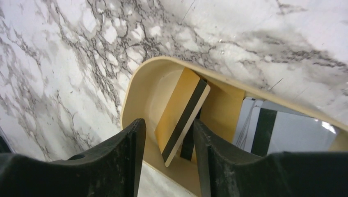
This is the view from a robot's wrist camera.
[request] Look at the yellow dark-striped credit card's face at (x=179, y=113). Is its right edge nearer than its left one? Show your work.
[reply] Normal (right, down, forward): [-0.76, -0.15, -0.63]
Result: Yes.
